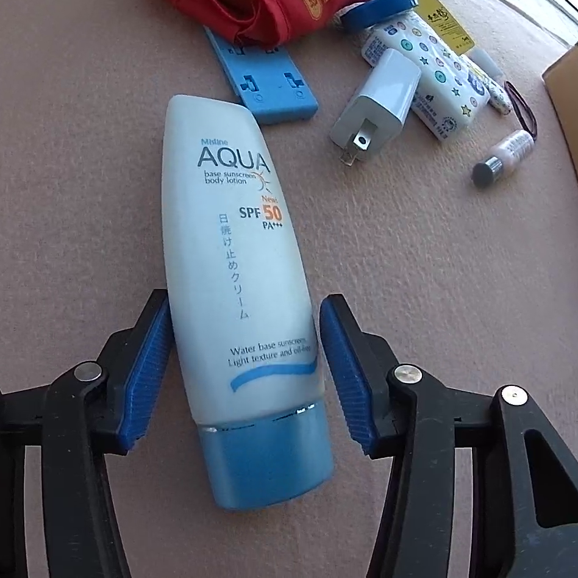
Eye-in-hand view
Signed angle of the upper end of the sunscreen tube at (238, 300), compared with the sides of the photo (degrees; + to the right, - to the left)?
-10
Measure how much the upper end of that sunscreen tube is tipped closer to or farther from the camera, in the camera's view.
12° farther
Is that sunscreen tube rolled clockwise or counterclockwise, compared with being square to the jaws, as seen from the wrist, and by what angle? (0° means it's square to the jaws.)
13° CCW
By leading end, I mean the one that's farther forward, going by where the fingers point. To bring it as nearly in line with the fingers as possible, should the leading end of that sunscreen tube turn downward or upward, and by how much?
Turn it 51° down
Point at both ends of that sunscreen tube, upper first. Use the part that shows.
(205, 91) and (277, 504)
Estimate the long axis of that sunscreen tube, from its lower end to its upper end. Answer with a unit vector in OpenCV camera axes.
[-0.20, -0.97, 0.15]
